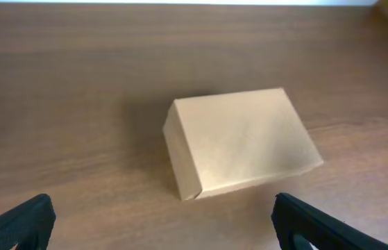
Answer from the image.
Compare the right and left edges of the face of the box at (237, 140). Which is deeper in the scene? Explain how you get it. Normal (right, down, forward): [0.28, -0.47, -0.84]
Result: The right edge.
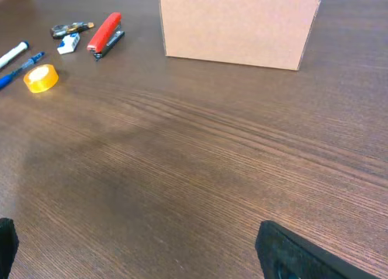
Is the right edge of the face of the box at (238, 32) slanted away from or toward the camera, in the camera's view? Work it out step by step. Normal (right, down, forward): [-0.36, 0.72, -0.60]
Result: Toward the camera.
